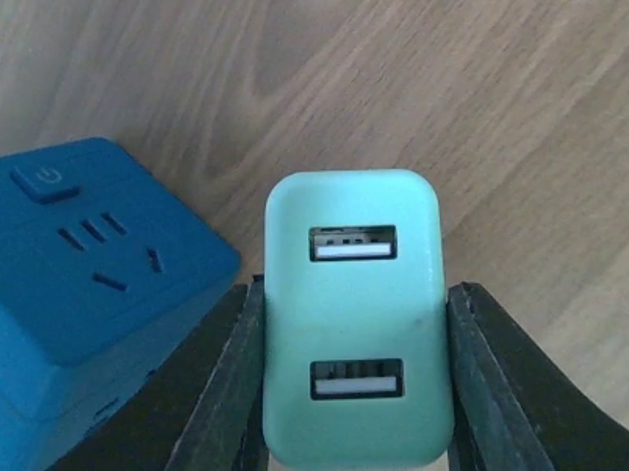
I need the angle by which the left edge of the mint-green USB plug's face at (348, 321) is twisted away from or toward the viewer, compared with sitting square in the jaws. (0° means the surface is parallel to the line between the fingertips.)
0°.
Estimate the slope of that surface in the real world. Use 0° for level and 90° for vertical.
35°.
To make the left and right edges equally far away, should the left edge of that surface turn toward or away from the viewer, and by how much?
Turn it 2° toward the viewer.
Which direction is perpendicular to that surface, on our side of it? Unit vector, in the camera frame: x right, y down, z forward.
x=-0.08, y=-0.12, z=-0.99
